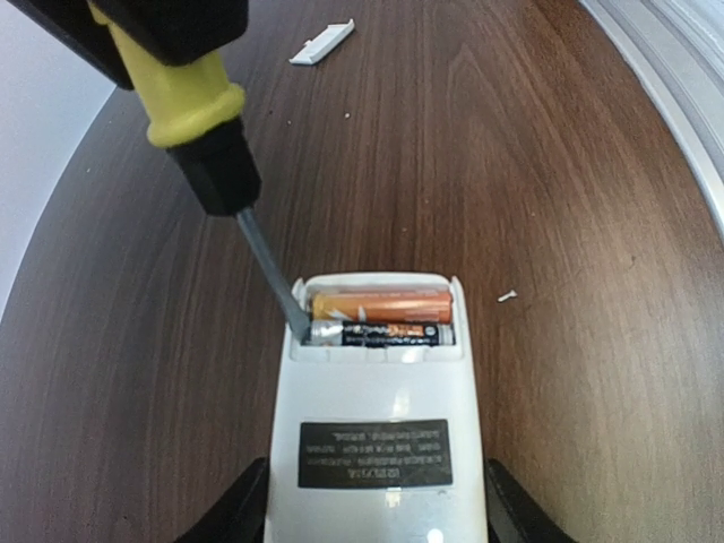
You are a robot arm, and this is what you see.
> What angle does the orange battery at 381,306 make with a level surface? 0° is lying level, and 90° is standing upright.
19 deg
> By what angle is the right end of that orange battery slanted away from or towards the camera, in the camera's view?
3 deg towards
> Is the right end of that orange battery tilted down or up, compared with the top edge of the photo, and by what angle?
0 deg
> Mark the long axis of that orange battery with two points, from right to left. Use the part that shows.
450,305 and 311,306
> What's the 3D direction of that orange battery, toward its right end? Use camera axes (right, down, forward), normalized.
(1.00, -0.01, -0.10)
